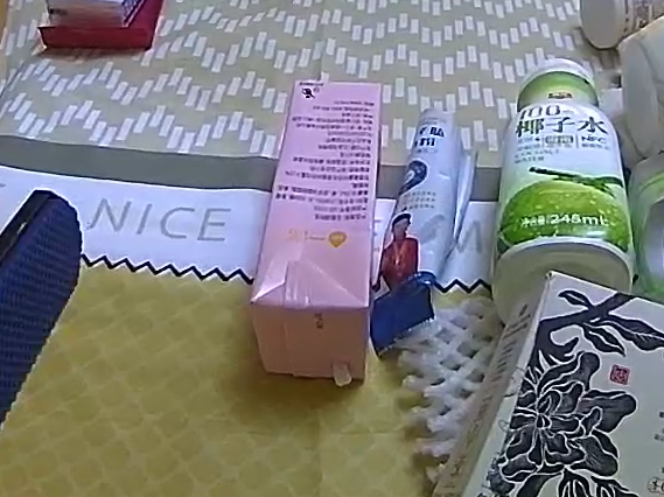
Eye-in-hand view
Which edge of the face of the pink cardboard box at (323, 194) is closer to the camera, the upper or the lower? the lower edge
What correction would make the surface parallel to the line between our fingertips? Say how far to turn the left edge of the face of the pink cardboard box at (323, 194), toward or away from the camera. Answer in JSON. {"turn": "toward", "degrees": 1}
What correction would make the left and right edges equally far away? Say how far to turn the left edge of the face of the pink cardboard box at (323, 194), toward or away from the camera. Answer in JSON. {"turn": "toward", "degrees": 3}
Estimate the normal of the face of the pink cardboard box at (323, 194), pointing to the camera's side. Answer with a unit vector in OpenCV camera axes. [-0.03, -0.64, -0.77]
